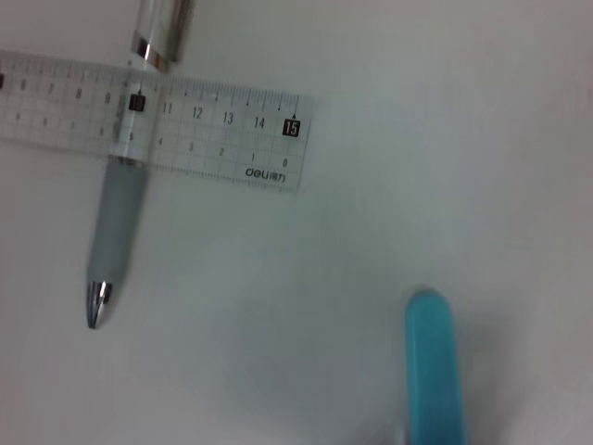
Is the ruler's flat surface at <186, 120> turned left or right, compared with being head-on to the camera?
left

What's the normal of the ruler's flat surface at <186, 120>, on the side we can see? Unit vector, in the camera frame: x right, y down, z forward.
x=-0.20, y=-0.04, z=-0.98

